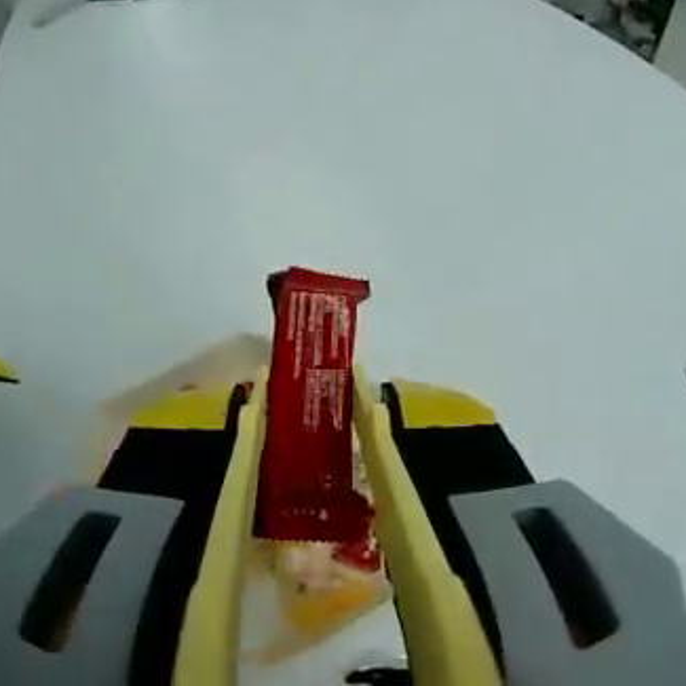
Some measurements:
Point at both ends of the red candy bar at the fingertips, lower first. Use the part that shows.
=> (302,571) and (321,269)
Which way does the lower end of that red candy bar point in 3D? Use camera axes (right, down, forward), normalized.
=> x=-0.01, y=0.87, z=-0.49
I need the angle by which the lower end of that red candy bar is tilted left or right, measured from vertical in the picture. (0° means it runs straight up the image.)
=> left by 4°
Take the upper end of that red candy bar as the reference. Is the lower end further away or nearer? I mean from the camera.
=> nearer
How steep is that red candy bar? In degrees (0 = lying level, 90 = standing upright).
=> 3°
